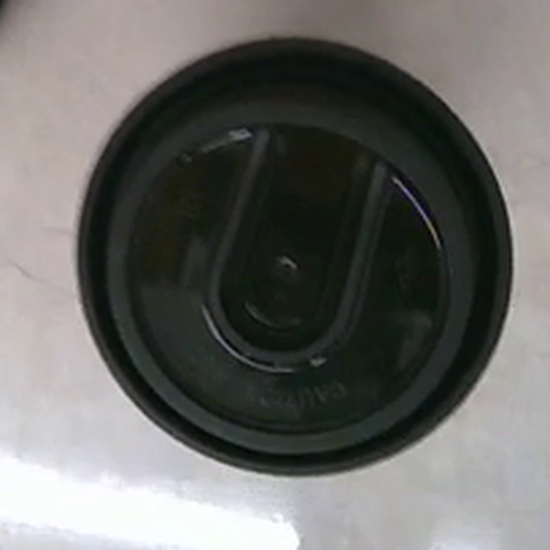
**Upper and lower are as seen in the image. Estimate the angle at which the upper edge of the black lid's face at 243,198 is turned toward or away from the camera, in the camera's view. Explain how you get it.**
Normal (right, down, forward): x=-0.08, y=0.24, z=-0.97
Result: 10° toward

